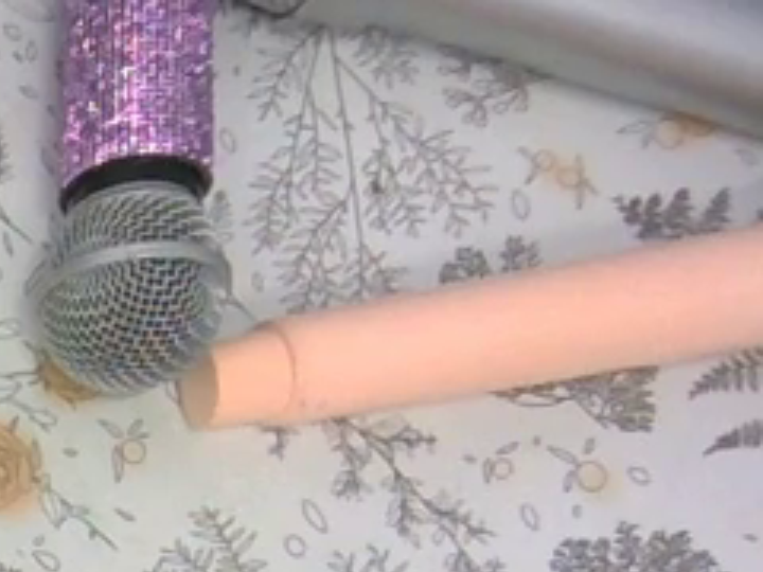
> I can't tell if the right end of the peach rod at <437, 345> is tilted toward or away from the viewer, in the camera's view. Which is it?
Away
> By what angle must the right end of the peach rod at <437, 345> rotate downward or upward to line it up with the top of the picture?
Turn it down by 10 degrees
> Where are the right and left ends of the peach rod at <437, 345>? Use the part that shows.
<761, 285> and <180, 392>
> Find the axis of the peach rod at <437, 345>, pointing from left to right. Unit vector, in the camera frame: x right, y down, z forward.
x=0.84, y=-0.10, z=0.53
